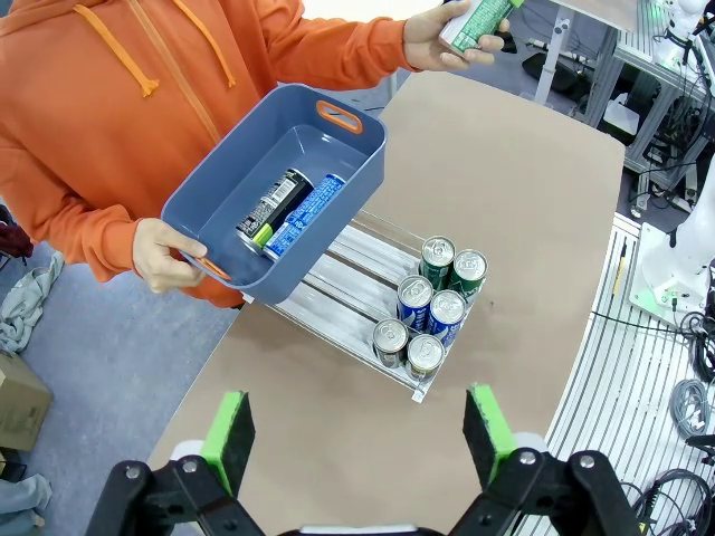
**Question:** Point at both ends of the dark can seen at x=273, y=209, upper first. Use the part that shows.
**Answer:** x=303, y=175 and x=244, y=243

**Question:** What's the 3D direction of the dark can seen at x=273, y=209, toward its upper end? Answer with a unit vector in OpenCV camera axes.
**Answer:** x=0.62, y=-0.77, z=0.14

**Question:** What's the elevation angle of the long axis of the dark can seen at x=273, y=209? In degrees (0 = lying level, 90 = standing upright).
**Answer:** 8 deg.

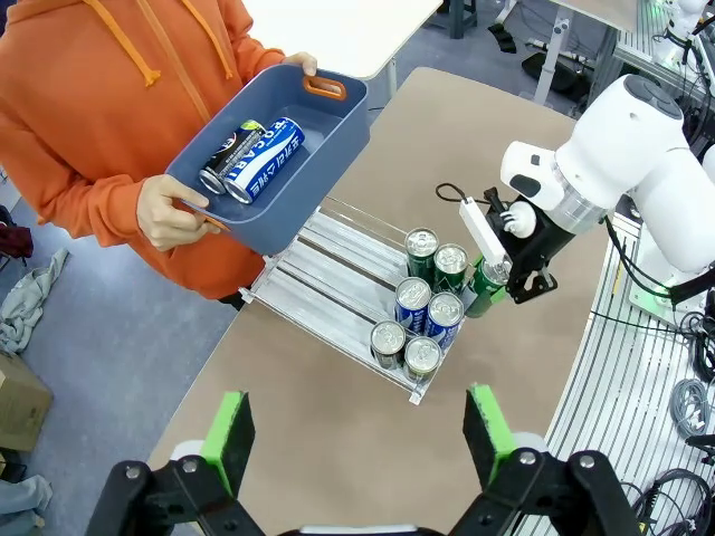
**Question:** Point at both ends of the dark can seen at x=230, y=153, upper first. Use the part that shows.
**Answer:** x=258, y=122 and x=202, y=185

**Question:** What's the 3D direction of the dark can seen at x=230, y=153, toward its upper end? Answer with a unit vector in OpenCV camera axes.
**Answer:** x=0.54, y=-0.79, z=0.28

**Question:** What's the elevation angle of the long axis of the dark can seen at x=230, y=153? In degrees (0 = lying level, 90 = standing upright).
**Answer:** 2 deg.

